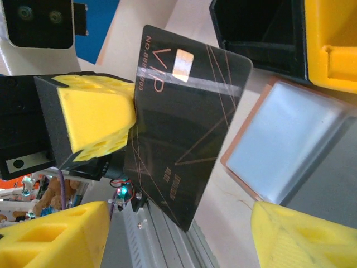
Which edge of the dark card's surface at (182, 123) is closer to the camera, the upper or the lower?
Upper

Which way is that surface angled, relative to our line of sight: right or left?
Left

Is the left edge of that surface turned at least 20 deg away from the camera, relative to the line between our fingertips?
Yes

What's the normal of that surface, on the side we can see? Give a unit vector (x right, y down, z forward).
x=-0.67, y=0.19, z=-0.71

